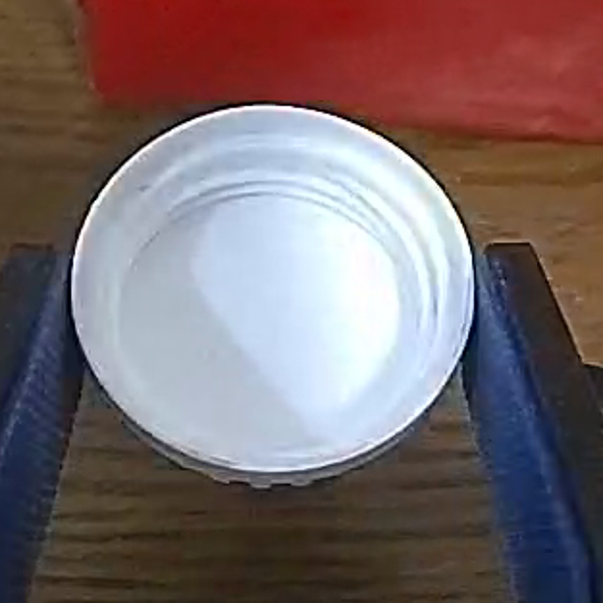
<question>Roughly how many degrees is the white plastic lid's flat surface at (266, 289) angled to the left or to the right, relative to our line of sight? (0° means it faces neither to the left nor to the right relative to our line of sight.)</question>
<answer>right by 1 degree</answer>
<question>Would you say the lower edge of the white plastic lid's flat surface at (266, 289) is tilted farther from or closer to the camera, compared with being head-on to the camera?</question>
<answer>closer</answer>
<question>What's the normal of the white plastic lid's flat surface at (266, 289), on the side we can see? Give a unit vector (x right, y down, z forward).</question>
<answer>(0.04, -0.43, -0.90)</answer>
